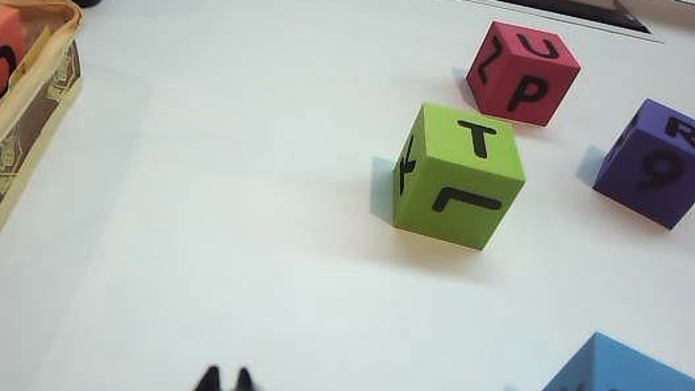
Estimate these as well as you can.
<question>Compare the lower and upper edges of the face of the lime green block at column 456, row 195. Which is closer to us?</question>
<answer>upper</answer>
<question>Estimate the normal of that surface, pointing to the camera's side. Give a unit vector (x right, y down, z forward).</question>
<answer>x=-0.06, y=0.65, z=-0.76</answer>
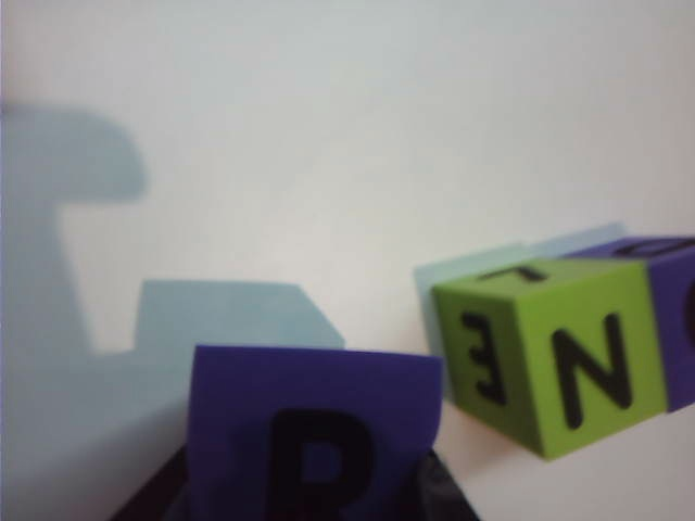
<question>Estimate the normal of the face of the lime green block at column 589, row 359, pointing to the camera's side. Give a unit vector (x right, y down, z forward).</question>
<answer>x=0.30, y=0.01, z=-0.95</answer>
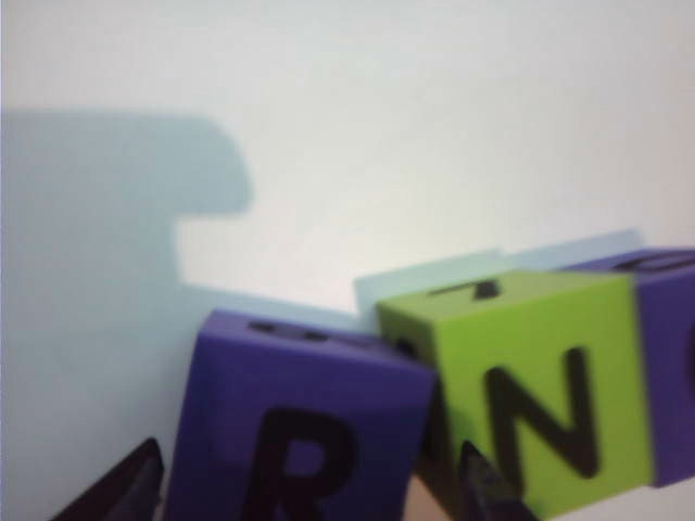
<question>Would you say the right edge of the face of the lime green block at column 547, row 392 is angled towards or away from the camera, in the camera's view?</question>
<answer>away</answer>
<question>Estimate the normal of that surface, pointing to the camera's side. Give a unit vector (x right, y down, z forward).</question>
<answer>x=0.19, y=0.05, z=-0.98</answer>
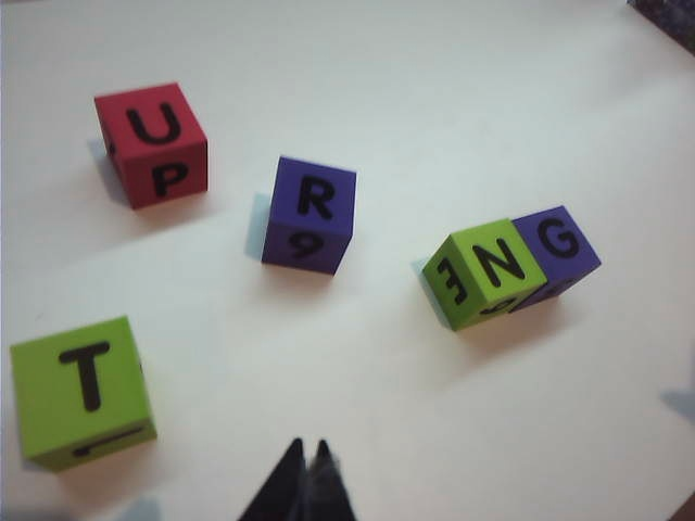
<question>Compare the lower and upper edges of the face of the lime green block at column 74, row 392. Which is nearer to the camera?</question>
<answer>lower</answer>
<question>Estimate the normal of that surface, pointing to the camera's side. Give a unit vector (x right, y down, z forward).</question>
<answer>x=0.25, y=-0.48, z=-0.84</answer>
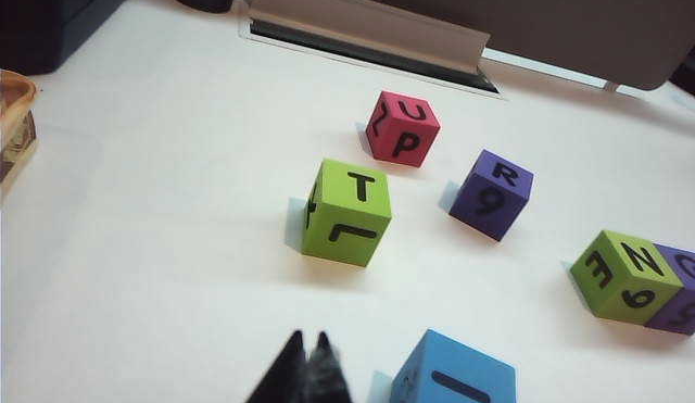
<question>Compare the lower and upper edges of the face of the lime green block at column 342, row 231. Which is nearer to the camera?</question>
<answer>upper</answer>
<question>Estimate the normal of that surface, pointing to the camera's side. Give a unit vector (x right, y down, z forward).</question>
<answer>x=0.03, y=0.65, z=-0.76</answer>
